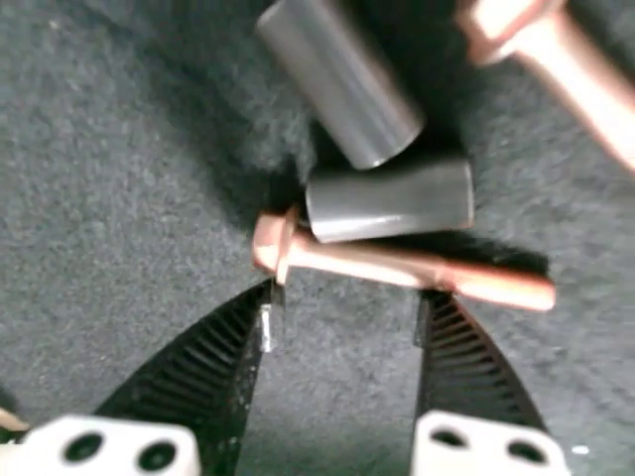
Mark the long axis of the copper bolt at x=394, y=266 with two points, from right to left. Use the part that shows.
x=556, y=295 and x=251, y=242
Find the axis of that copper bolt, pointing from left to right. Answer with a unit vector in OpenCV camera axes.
[0.98, 0.17, -0.03]
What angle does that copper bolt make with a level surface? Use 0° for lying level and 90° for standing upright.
3°.
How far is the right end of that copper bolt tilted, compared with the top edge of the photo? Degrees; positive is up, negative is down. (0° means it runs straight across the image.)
-10
